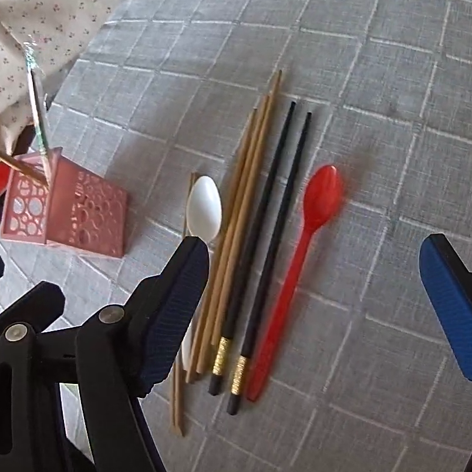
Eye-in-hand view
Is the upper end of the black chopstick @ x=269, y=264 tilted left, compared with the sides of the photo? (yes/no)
no
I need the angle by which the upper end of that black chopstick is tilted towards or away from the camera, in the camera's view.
0°
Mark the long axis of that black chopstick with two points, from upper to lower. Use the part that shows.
x=310, y=112 and x=230, y=414
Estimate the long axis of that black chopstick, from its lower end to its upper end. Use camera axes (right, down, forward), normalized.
x=0.28, y=-0.96, z=0.05
